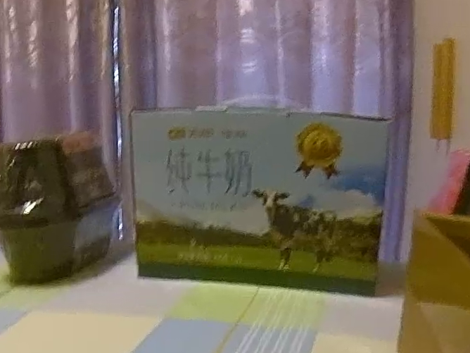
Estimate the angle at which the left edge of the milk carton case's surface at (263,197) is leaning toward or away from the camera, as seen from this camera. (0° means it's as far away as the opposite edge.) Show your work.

Normal (right, down, forward): x=-0.16, y=0.12, z=-0.98
Result: 7 degrees away from the camera

